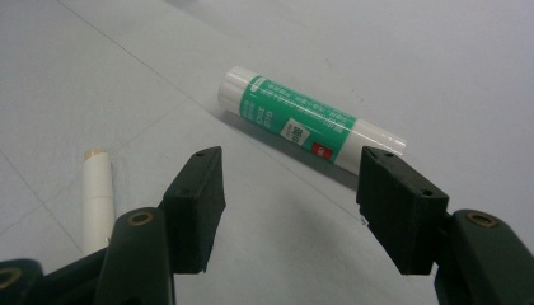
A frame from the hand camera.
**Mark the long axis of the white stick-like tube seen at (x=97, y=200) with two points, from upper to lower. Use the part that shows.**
(x=96, y=149) and (x=98, y=253)

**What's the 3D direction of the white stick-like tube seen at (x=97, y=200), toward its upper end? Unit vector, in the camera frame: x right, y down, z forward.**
[-0.30, -0.83, 0.47]

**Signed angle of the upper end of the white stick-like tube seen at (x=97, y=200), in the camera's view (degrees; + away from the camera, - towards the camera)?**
26

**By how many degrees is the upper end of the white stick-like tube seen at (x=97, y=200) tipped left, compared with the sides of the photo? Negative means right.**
1

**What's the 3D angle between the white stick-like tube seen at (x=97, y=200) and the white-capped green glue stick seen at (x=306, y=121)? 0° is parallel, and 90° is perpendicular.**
43°

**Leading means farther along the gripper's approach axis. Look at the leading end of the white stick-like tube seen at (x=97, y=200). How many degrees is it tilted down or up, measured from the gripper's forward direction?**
43° up

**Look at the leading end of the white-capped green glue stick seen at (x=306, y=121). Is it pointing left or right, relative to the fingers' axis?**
left

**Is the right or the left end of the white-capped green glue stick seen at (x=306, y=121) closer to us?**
right

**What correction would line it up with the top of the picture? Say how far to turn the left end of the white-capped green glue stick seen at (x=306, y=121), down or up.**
turn it 24° down

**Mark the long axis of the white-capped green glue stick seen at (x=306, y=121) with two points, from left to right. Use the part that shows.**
(x=221, y=83) and (x=396, y=162)

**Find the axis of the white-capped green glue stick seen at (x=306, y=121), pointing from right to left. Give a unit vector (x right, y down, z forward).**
[-0.87, -0.44, 0.22]

